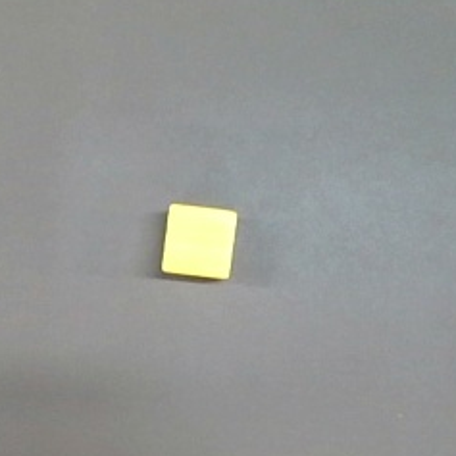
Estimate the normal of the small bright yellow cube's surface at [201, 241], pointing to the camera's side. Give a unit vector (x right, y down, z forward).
(0.03, -0.07, -1.00)
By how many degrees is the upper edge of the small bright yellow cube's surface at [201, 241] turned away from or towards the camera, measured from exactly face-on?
away by 3 degrees
